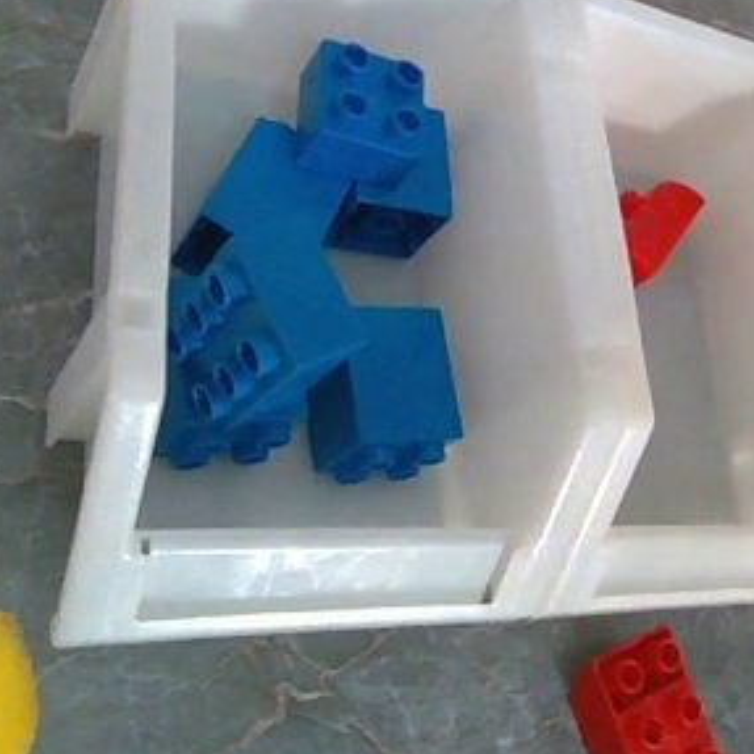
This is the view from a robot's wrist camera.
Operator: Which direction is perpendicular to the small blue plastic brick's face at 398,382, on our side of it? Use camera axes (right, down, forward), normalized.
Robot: [0.40, -0.32, -0.86]
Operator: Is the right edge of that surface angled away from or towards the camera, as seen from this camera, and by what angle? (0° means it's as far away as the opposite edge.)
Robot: away by 26°
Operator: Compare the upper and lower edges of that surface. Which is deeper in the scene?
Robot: upper
